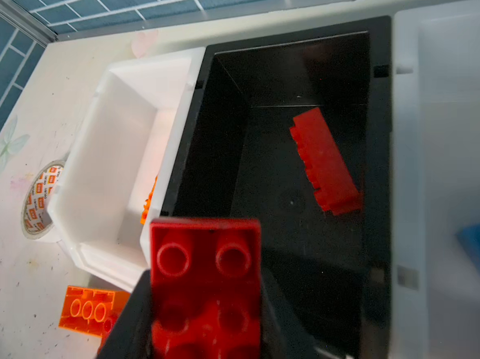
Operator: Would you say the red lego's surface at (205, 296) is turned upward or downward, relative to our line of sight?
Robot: downward
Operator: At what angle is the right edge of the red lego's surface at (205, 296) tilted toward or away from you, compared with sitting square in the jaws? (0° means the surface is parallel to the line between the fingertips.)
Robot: 3° toward me
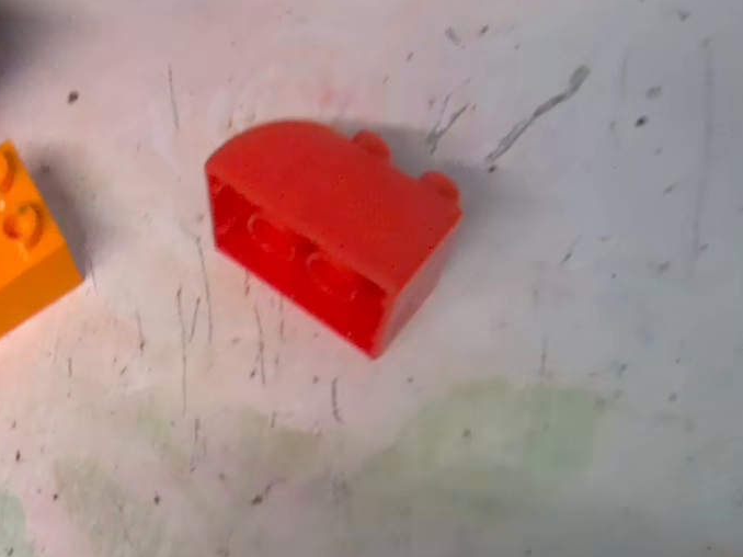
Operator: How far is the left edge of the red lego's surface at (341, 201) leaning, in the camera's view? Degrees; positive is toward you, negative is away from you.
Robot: 7
